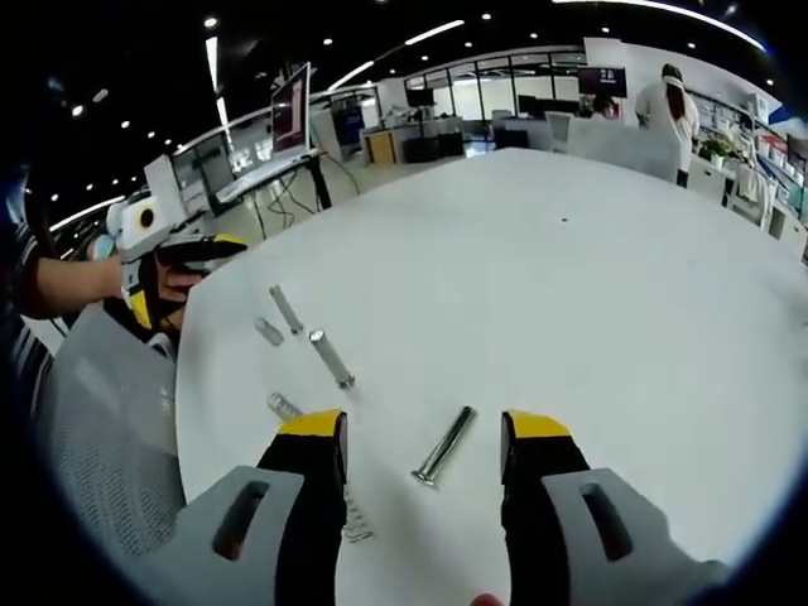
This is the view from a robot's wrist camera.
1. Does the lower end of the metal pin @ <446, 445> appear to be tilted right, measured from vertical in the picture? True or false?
false
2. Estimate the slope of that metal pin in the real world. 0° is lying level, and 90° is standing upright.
4 degrees
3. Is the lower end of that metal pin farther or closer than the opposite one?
closer
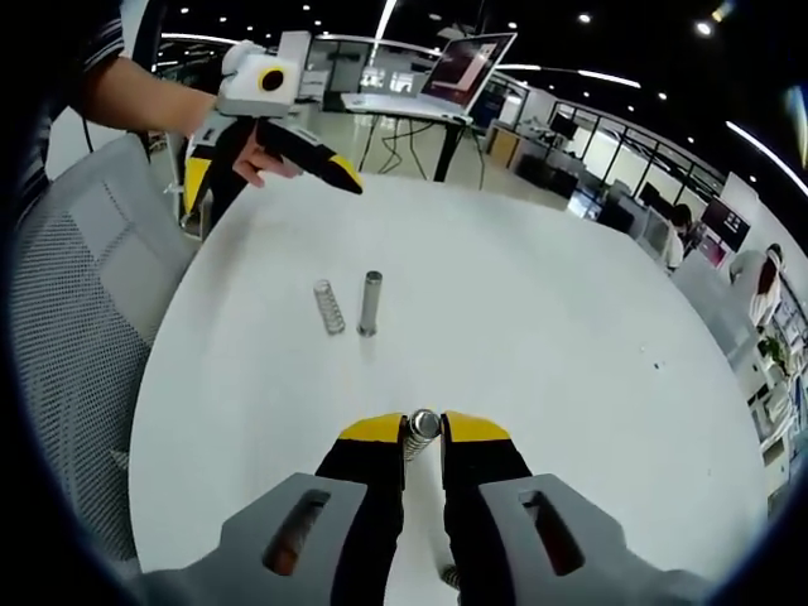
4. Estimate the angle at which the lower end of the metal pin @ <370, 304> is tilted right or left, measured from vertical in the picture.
left by 7 degrees
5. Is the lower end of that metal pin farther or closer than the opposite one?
farther
